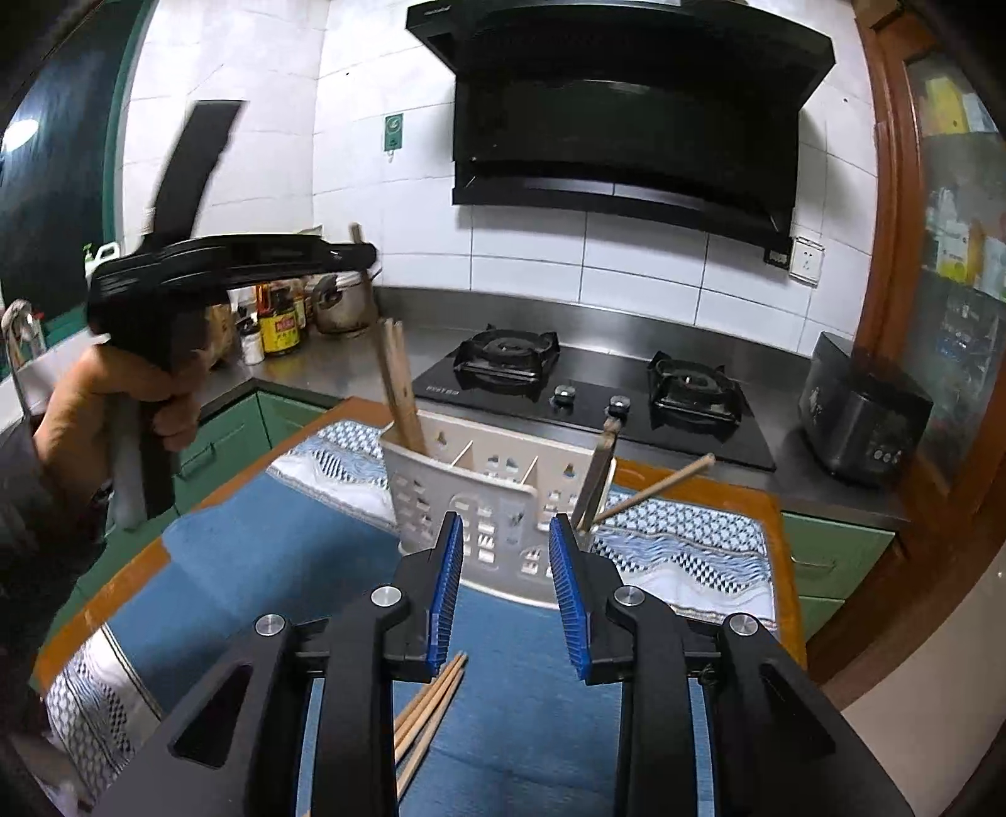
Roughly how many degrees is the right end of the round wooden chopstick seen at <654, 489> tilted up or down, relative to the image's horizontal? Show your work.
Ends: right <714, 456>; left <593, 520>
Result: 28° up.
